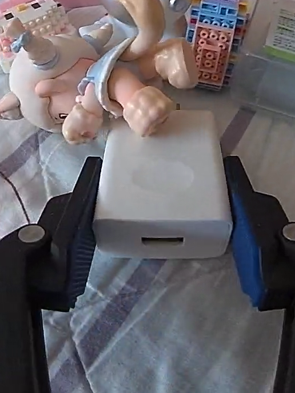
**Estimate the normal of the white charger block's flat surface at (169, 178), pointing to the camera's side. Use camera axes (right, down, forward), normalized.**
(-0.03, -0.57, -0.82)

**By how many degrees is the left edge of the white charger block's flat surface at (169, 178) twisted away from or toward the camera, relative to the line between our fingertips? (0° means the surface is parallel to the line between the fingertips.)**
Away by 1°

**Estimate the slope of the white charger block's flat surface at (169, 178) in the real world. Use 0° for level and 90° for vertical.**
8°

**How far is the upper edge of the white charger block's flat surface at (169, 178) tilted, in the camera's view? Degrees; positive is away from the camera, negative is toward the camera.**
38

